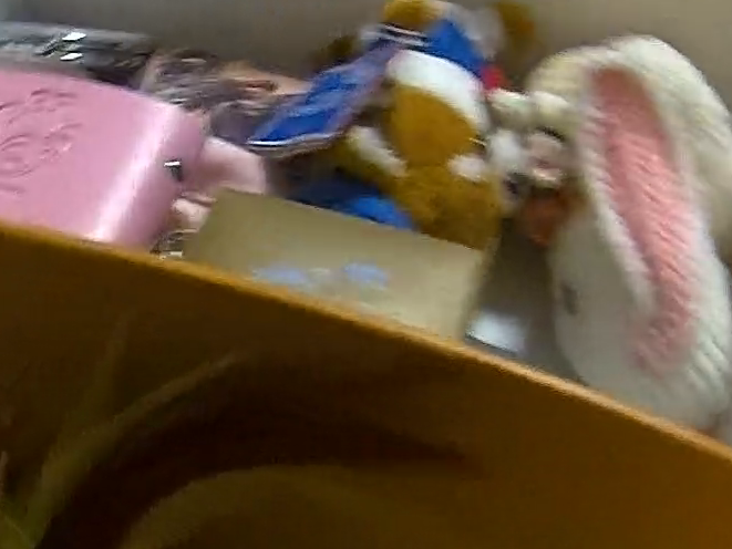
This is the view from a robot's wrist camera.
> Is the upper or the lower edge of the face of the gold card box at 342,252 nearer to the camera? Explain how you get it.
Normal (right, down, forward): [0.05, -0.73, -0.68]
Result: the lower edge
